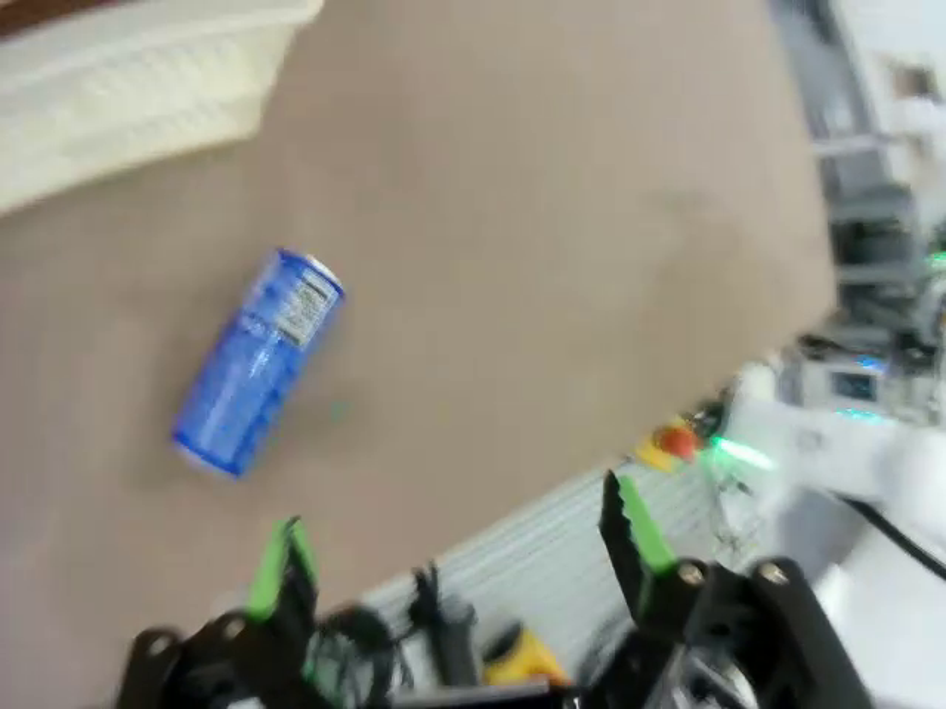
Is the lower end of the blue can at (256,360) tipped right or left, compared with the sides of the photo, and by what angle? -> left by 29 degrees
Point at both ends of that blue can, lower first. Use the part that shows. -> (201,463) and (315,259)
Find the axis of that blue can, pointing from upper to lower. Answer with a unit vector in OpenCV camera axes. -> (-0.47, 0.86, -0.19)
